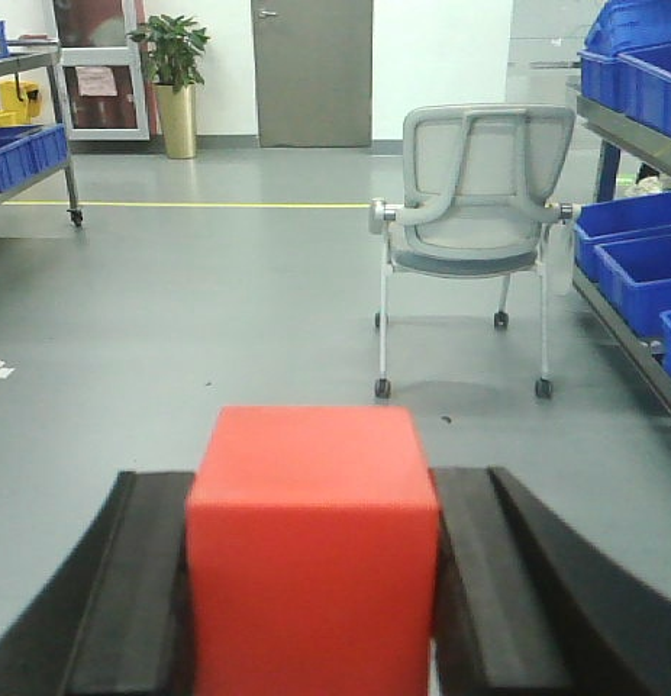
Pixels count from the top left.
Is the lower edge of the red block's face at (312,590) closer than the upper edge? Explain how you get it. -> Normal (right, down, forward): x=0.05, y=0.23, z=-0.97
Result: no
